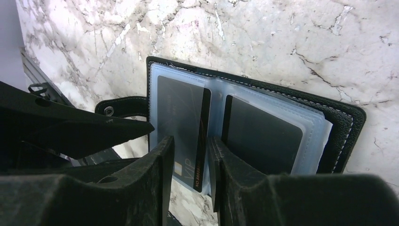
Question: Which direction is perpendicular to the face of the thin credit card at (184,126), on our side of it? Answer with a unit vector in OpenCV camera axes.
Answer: x=-0.65, y=0.24, z=-0.73

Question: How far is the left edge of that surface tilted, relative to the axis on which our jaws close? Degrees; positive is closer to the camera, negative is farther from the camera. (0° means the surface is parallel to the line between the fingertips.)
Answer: -40

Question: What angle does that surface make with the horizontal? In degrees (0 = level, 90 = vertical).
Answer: 1°

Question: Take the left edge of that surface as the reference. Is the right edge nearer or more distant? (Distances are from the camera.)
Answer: Nearer

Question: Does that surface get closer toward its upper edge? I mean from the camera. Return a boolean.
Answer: True

